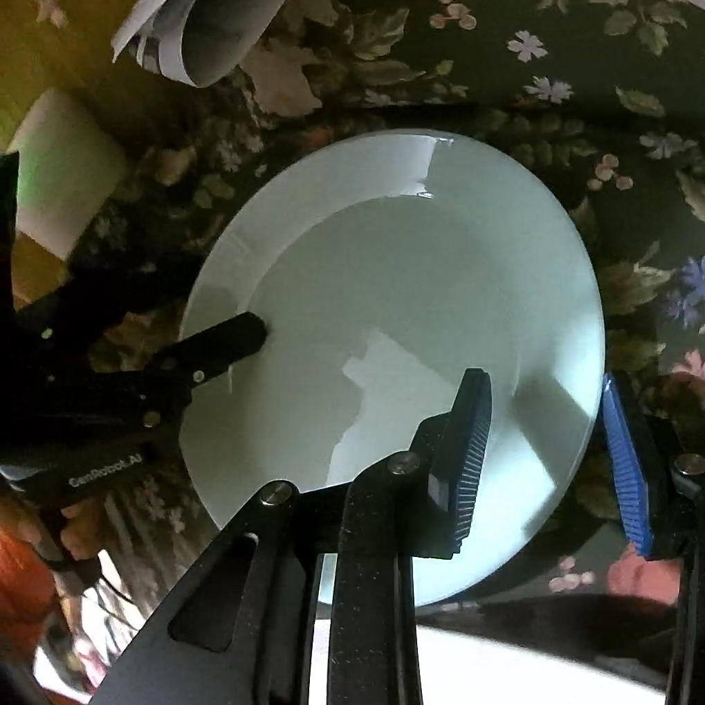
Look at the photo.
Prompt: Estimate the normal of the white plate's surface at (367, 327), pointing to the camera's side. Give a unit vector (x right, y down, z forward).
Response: x=-0.53, y=-0.19, z=-0.83

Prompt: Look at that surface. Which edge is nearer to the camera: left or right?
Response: Right

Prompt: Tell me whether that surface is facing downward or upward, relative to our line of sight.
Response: Up

